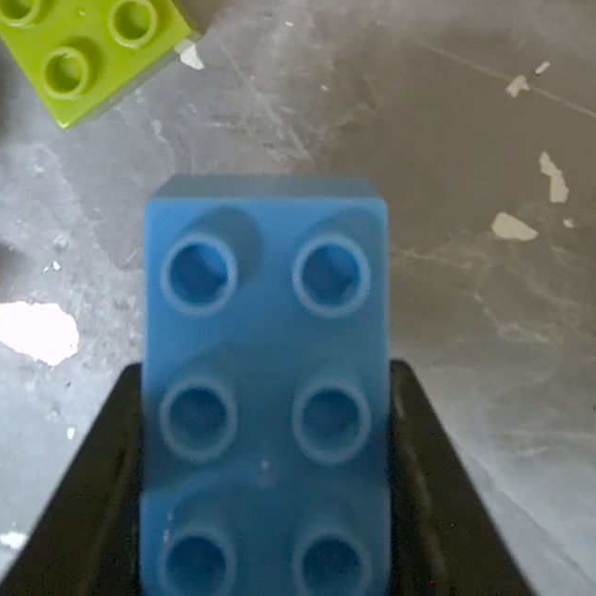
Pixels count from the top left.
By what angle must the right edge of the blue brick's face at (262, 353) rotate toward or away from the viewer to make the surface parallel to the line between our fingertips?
turn it 1 degree toward the viewer
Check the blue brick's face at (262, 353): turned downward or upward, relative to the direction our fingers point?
up
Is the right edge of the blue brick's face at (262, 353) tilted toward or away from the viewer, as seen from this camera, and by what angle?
2 degrees away
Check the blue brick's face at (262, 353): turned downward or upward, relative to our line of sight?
down
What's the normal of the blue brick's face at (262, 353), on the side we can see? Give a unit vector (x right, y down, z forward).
(0.08, 0.26, -0.96)
